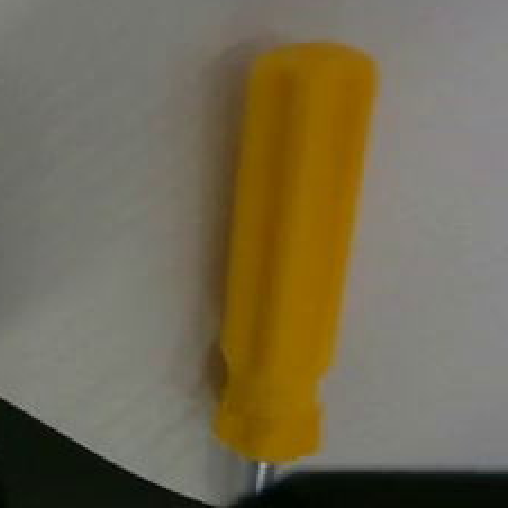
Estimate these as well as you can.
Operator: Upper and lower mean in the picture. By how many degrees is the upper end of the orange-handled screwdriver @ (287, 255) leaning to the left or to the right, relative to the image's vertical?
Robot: 8 degrees right
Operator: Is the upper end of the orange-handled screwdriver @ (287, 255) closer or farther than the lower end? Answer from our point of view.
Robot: closer
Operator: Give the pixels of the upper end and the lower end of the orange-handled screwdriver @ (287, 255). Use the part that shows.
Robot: (317, 43) and (256, 464)
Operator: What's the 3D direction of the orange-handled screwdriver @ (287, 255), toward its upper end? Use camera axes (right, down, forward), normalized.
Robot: x=0.11, y=-0.90, z=-0.43
